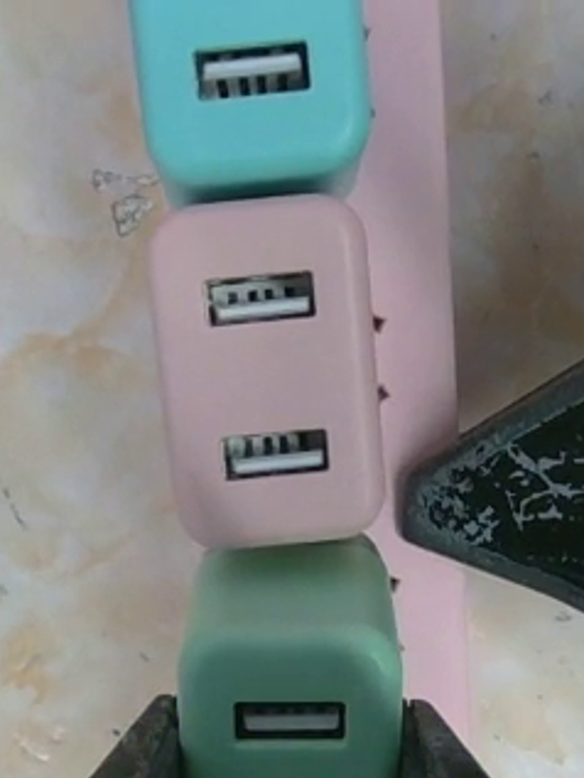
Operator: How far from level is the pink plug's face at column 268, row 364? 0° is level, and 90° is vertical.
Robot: 4°.
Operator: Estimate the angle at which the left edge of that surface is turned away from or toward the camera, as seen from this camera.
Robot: 3° away from the camera.
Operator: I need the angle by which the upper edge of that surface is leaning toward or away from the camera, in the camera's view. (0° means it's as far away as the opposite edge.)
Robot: 4° toward the camera.
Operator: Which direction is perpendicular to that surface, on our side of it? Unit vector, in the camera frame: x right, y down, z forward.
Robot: (-0.03, 0.10, -0.99)
